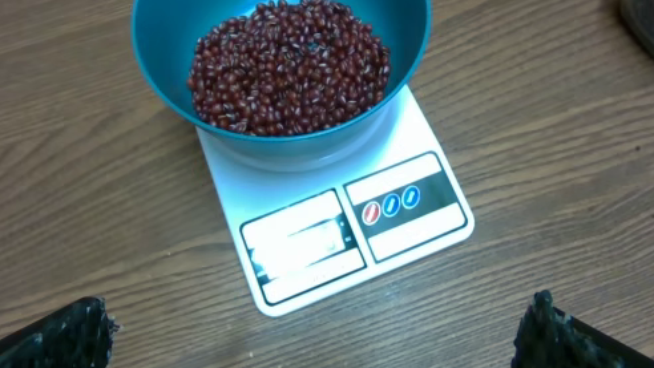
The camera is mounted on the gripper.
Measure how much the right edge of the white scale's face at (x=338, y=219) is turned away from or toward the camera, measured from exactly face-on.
Away by 3 deg

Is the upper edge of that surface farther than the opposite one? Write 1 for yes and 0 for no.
1

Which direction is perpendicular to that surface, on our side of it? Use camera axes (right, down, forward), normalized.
x=0.03, y=-0.23, z=-0.97

